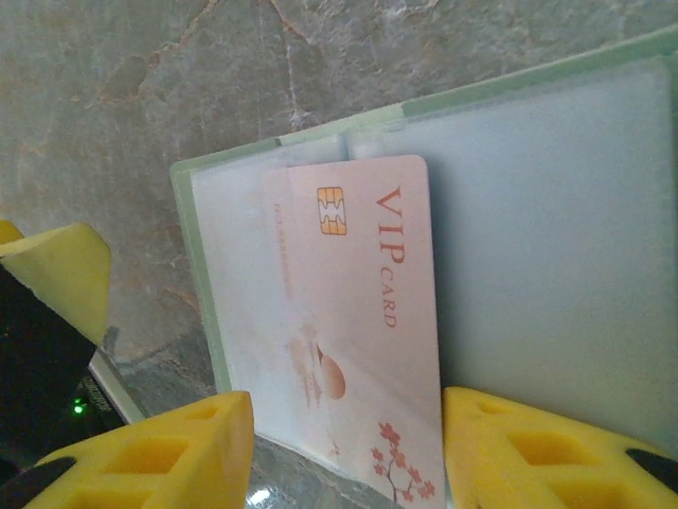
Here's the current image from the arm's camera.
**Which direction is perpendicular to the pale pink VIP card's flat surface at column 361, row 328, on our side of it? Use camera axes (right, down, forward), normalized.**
x=-0.72, y=0.23, z=-0.65

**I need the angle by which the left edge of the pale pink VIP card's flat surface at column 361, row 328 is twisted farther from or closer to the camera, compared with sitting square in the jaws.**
Farther by 46°

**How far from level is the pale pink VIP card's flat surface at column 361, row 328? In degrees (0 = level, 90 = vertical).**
4°

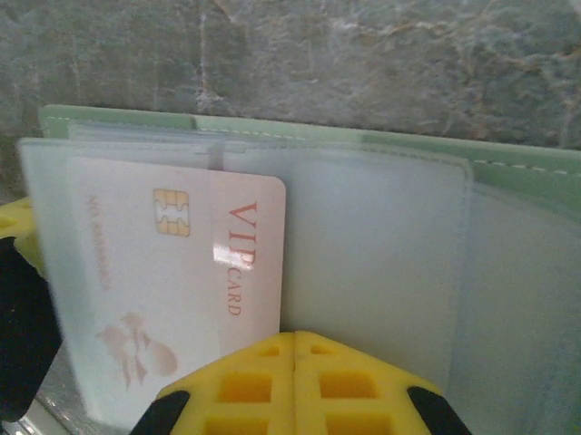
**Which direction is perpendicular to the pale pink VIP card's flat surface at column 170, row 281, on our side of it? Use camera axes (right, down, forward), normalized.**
x=-0.28, y=0.32, z=-0.90

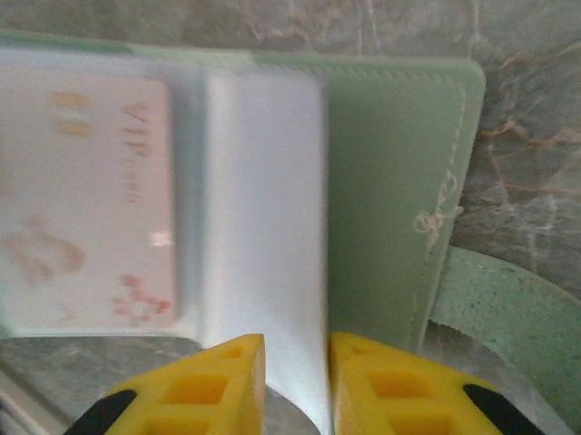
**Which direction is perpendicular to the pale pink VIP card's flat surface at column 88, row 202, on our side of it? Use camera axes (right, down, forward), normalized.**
x=-0.15, y=0.29, z=-0.94

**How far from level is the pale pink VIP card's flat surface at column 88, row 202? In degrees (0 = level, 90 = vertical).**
18°

